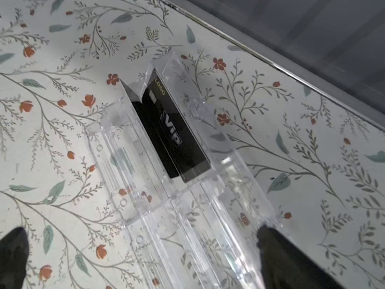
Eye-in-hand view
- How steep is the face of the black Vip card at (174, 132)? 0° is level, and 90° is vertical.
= 66°
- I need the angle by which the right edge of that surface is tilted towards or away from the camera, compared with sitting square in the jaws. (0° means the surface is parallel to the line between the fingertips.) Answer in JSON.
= {"direction": "towards", "degrees": 52}
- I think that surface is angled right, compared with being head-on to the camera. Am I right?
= no
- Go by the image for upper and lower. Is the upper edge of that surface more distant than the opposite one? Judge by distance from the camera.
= no
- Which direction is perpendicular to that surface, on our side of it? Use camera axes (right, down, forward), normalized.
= [-0.67, 0.27, -0.69]
